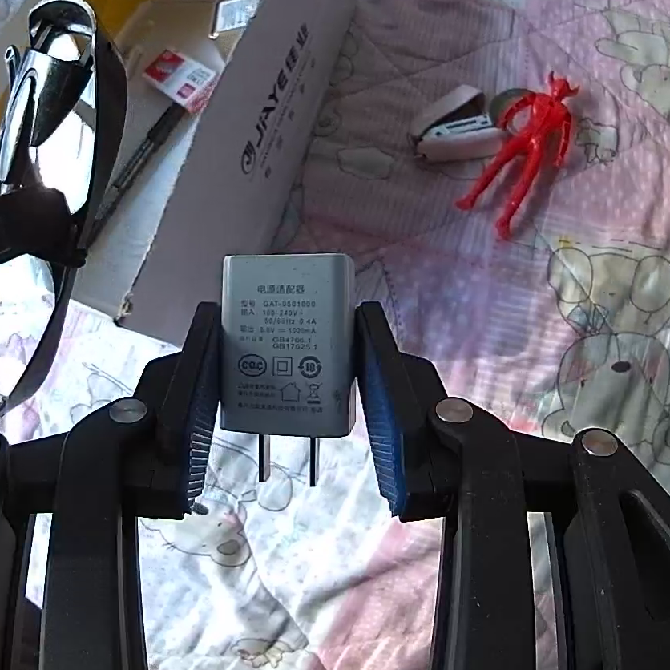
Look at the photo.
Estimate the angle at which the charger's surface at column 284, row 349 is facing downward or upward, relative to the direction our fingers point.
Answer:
32° up
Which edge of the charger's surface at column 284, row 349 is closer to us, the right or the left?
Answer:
right
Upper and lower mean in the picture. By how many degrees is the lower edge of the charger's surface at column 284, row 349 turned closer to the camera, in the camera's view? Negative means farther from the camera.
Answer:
-2
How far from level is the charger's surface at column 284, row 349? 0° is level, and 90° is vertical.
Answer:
11°
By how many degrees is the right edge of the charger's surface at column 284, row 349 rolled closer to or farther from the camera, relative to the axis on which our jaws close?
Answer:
14° closer
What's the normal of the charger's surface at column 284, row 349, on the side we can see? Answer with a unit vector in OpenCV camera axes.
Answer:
x=-0.15, y=0.01, z=-0.99
